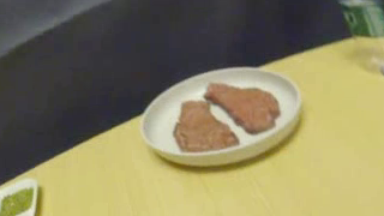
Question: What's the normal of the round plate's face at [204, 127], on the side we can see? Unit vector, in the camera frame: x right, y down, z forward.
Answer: x=-0.35, y=-0.78, z=-0.52

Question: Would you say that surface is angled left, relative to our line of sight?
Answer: Yes.

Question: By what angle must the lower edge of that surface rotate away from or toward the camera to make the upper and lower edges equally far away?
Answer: Turn it 53 deg away from the camera.

